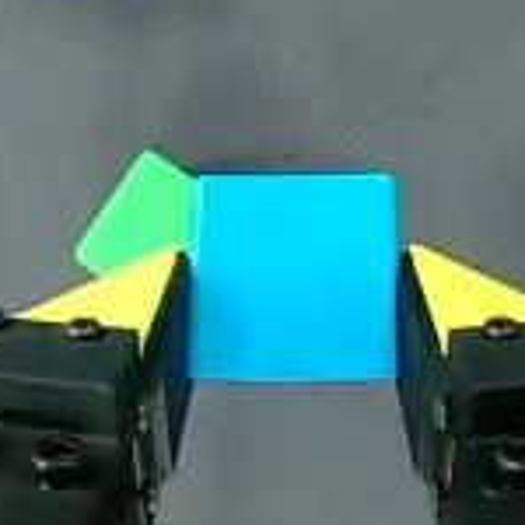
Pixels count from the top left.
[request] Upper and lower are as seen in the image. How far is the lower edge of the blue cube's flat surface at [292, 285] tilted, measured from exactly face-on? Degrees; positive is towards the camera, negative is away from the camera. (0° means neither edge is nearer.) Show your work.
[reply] Normal (right, down, forward): (-0.08, -0.10, -0.99)
Result: 4
